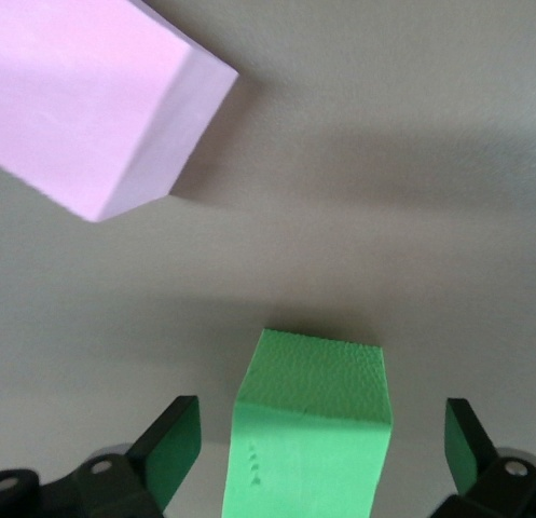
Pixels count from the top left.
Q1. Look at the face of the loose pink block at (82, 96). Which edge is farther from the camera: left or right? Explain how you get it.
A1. Normal (right, down, forward): [-0.15, 0.29, -0.94]
Result: left

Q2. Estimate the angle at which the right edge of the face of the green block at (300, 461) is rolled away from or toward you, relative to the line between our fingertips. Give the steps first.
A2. Normal (right, down, forward): [-0.17, 0.28, -0.95]
Line between the fingertips: [0.98, -0.02, -0.19]
Result: away by 1 degree

